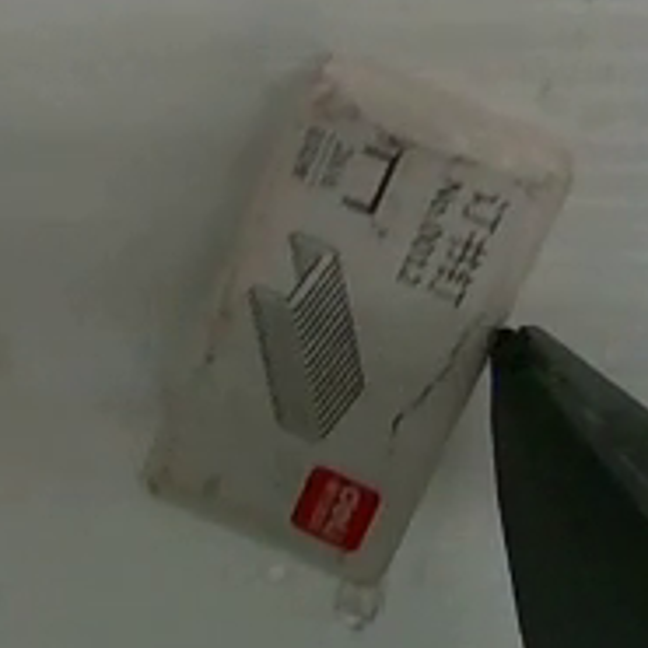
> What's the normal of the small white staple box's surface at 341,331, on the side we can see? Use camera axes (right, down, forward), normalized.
[-0.14, 0.35, -0.93]
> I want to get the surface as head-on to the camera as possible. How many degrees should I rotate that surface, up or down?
Turn it up by 21 degrees
